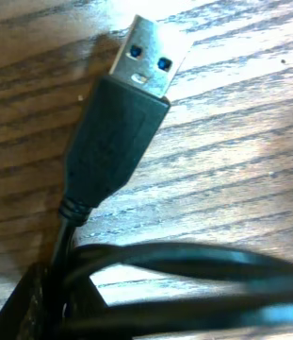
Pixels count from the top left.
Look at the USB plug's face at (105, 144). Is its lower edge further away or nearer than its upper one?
further away
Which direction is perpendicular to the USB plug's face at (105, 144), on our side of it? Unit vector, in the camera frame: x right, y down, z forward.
[0.10, 0.34, -0.93]
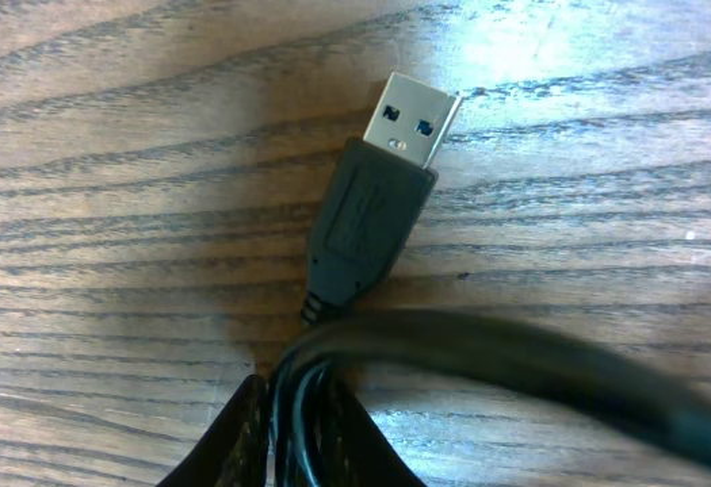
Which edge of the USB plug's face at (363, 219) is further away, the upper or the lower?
the lower edge
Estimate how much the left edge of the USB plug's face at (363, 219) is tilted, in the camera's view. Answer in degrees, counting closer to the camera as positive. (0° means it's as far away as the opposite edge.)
-6
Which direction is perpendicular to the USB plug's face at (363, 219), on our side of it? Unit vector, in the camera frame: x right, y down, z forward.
[-0.12, 0.24, -0.96]
